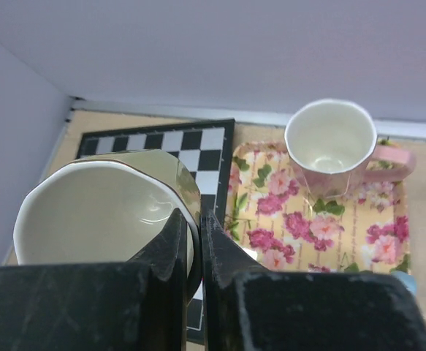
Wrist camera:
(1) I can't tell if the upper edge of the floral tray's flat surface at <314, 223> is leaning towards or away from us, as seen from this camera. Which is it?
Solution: Away.
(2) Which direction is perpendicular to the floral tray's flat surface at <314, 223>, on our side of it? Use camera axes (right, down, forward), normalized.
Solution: (-0.35, -0.36, -0.87)
